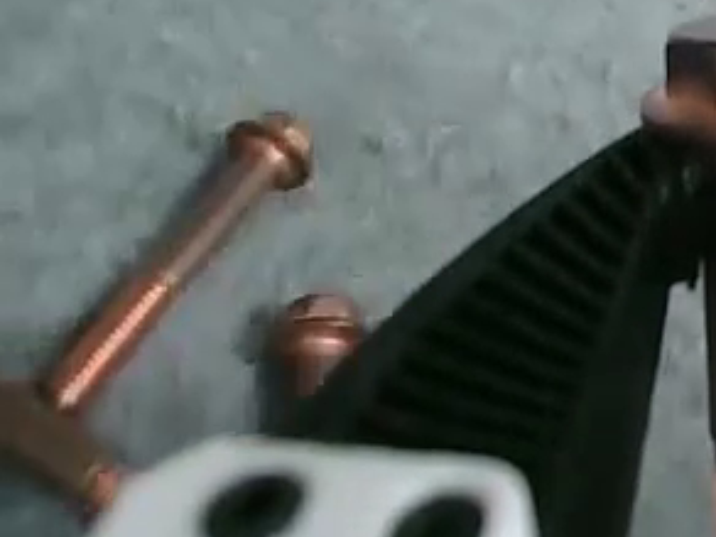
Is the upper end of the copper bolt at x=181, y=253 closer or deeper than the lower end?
Deeper
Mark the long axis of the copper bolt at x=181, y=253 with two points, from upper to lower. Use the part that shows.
x=296, y=119 and x=53, y=405
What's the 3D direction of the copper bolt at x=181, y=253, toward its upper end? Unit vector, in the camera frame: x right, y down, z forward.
(0.47, -0.74, 0.49)
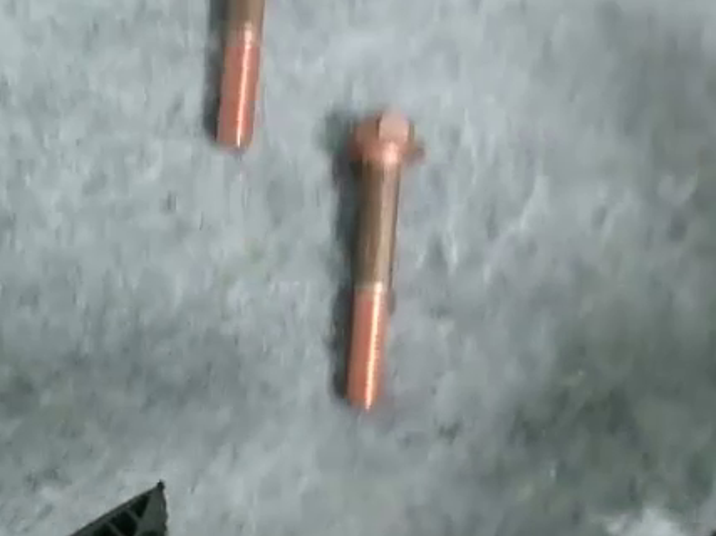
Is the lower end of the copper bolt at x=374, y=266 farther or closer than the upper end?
Closer
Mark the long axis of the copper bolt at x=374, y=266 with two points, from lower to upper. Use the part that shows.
x=360, y=409 and x=389, y=112
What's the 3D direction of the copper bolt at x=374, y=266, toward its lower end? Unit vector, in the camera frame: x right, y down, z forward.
(-0.08, 0.97, -0.21)
